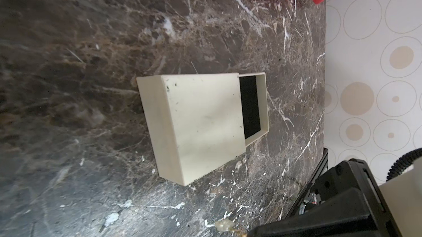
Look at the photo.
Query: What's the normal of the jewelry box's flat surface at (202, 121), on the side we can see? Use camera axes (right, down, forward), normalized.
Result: (0.67, 0.04, -0.74)
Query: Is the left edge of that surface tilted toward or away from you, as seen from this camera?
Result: Toward me
